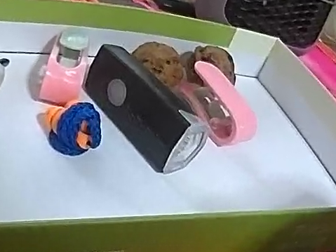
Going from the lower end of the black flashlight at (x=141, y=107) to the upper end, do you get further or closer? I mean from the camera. further
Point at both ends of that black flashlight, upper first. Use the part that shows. (x=92, y=52) and (x=189, y=163)
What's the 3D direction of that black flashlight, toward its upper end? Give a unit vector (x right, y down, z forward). [-0.59, -0.68, 0.44]
